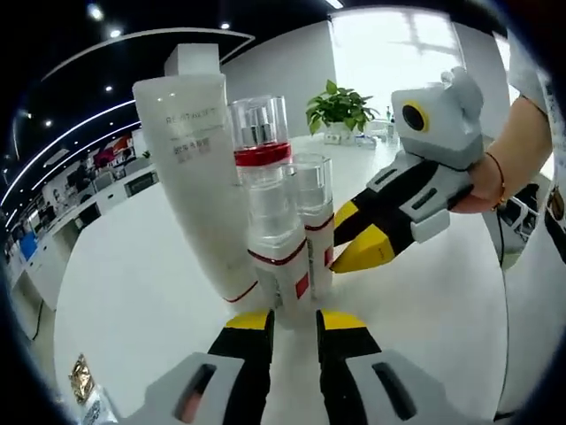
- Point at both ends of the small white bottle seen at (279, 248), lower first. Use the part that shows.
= (297, 324) and (263, 171)
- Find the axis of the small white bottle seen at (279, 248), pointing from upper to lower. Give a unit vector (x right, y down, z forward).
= (0.18, 0.93, 0.32)
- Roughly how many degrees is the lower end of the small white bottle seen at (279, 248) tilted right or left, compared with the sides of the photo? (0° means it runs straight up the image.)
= 13 deg right.
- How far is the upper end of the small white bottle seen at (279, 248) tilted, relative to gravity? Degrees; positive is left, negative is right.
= 2
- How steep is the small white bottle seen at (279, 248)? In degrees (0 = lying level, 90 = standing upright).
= 80 deg.
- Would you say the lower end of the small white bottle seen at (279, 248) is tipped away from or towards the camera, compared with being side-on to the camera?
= Away from the camera.
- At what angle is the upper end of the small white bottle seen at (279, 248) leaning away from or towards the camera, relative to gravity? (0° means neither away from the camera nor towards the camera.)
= 9 deg away from the camera.
